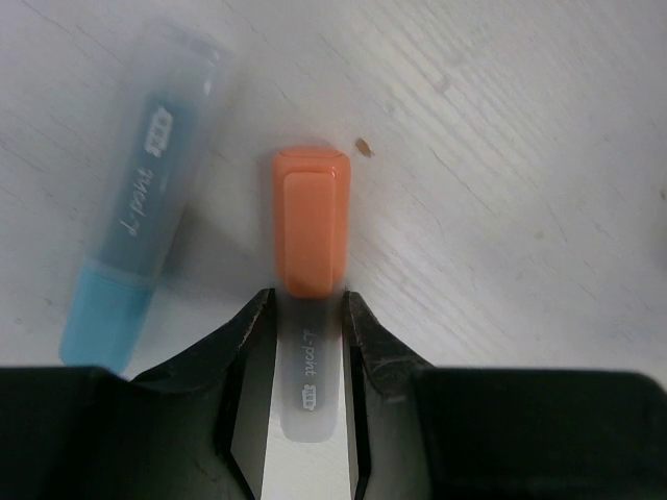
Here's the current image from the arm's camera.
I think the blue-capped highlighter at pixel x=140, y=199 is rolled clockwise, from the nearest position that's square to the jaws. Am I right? Yes
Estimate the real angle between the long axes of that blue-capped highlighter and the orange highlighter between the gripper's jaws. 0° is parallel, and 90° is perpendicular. 24 degrees
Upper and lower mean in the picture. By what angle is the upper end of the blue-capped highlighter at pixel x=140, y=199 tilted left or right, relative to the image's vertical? Right by 16 degrees
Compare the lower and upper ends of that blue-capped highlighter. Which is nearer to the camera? Upper
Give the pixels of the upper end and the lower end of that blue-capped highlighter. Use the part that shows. x=190, y=30 and x=92, y=369
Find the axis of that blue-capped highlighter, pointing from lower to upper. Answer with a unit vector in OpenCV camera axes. x=0.40, y=-0.87, z=-0.28
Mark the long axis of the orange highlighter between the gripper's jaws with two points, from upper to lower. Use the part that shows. x=313, y=147 and x=309, y=442
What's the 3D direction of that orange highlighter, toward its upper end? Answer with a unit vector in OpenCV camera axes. x=0.04, y=-0.89, z=-0.46
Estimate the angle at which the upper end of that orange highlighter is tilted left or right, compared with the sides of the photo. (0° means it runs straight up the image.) Right by 1 degree
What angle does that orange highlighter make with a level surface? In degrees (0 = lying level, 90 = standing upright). 2 degrees
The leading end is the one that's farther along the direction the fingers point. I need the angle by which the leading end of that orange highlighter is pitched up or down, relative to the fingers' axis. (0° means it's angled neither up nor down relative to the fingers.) Up by 67 degrees
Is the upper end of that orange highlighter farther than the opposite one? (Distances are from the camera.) No
